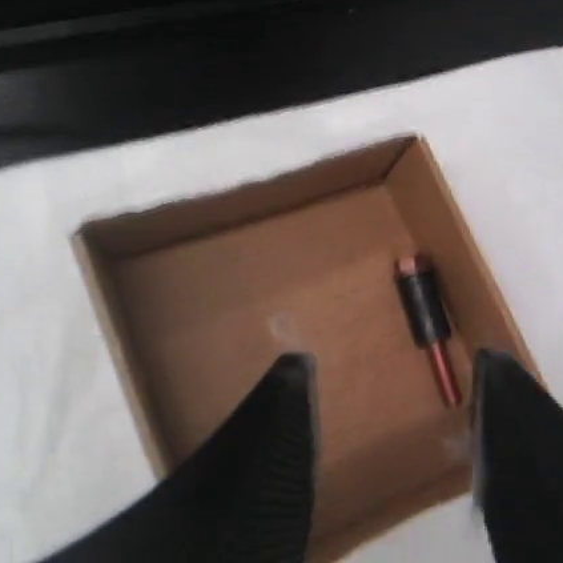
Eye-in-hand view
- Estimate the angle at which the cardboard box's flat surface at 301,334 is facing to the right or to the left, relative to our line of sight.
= 9 degrees to the right
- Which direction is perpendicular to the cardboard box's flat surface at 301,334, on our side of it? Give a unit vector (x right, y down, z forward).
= [0.12, -0.19, -0.98]
